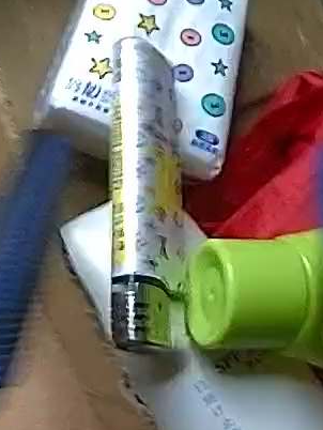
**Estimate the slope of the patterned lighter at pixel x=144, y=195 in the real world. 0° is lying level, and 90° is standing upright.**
4 degrees

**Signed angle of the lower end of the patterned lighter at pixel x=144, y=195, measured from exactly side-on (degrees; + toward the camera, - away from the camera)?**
20

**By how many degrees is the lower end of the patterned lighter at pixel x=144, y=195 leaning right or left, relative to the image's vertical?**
0 degrees

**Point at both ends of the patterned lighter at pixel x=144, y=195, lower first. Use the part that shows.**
x=146, y=351 and x=144, y=37

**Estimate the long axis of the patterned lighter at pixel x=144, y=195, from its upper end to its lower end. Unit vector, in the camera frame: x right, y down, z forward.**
[0.01, 0.95, -0.30]

